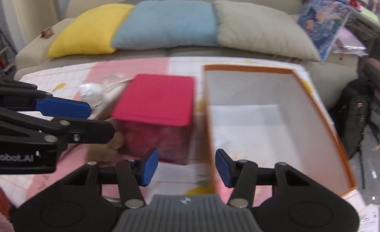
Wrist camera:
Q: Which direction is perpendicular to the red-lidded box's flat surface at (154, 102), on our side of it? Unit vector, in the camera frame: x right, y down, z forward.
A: [-0.01, -0.67, -0.75]
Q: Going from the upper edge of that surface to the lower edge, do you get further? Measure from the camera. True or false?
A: false
